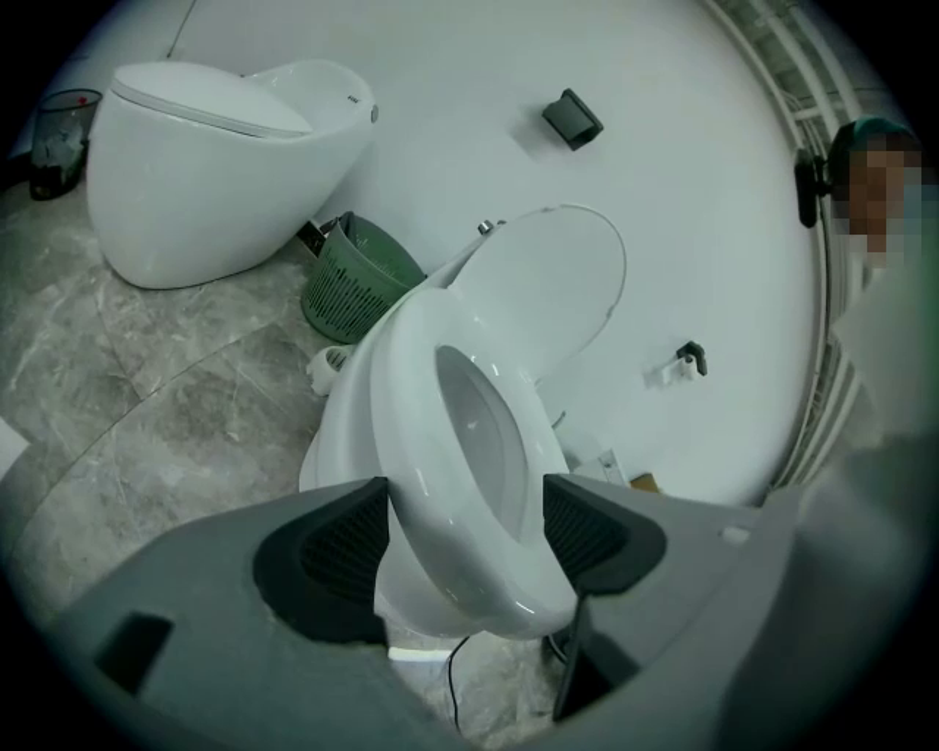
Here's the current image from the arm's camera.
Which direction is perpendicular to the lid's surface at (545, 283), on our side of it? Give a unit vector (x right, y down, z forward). (0.11, 0.38, -0.92)
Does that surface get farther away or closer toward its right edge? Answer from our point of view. farther away
